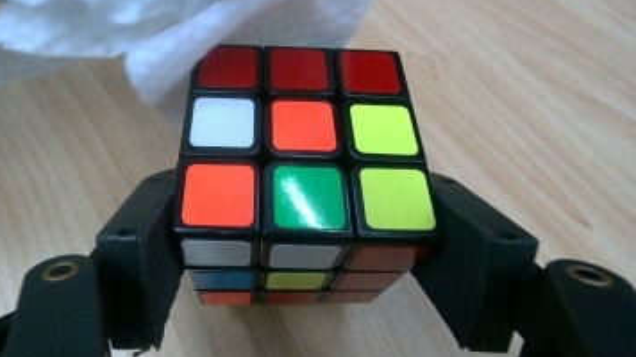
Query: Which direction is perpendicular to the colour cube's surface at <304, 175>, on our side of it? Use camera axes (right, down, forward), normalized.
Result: (0.18, -0.50, -0.85)
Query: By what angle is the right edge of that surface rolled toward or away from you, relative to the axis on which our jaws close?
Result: Away from me by 2 deg.
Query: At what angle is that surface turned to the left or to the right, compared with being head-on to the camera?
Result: To the right by 10 deg.
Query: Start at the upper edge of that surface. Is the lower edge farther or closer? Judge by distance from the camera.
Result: Closer.
